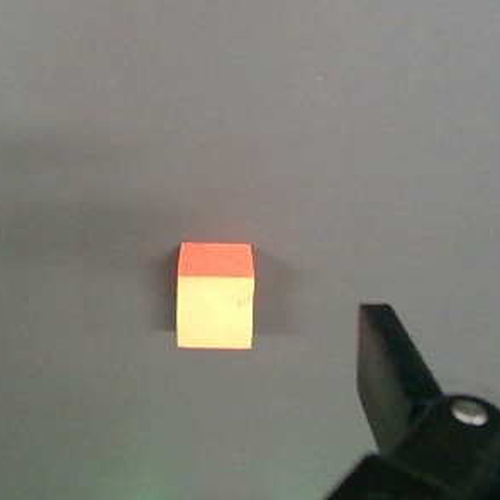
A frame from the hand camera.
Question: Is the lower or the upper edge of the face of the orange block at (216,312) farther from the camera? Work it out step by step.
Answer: Normal (right, down, forward): (0.07, 0.40, -0.92)
Result: lower

